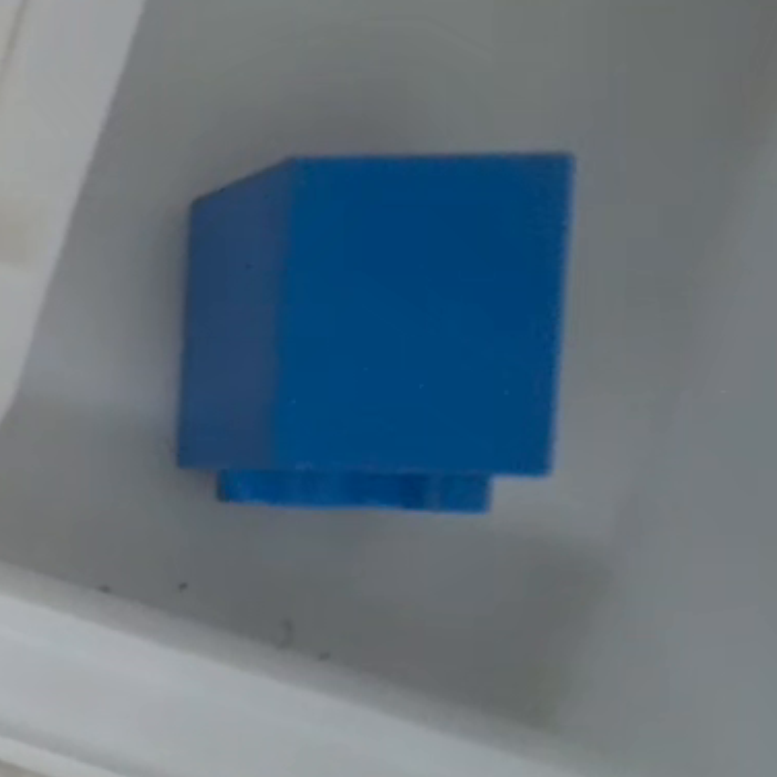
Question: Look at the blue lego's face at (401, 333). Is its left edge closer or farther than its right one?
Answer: Closer

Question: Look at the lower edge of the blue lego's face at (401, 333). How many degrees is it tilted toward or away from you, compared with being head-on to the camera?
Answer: Toward me by 5°

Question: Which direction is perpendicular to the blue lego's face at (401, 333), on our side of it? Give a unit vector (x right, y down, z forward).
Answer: (0.41, -0.04, -0.91)

